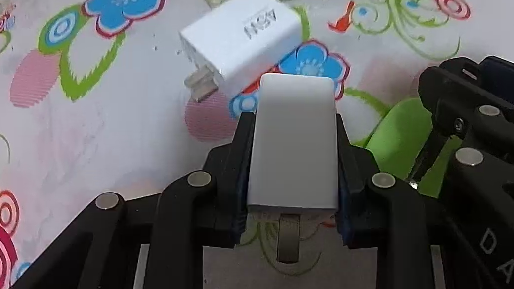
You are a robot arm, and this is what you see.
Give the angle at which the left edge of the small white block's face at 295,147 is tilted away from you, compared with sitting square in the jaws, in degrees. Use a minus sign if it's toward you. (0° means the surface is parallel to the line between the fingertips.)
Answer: -2
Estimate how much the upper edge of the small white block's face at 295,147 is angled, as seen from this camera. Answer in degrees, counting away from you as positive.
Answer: 21
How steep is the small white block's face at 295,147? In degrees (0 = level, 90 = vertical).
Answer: 5°.
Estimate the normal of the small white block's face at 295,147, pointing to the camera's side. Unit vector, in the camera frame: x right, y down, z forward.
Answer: [-0.03, -0.37, -0.93]
